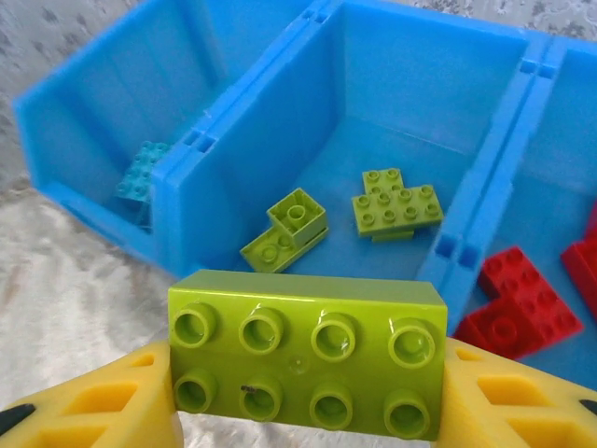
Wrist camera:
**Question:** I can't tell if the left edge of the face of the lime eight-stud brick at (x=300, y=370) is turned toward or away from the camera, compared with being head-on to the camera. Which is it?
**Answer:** Away.

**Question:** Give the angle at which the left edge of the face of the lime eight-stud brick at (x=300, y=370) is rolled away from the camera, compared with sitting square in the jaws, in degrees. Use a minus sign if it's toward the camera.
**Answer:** 9

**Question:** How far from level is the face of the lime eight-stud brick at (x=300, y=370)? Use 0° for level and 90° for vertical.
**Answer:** 33 deg.

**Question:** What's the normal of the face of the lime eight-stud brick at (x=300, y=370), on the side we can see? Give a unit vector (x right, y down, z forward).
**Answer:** (-0.16, 0.06, -0.98)

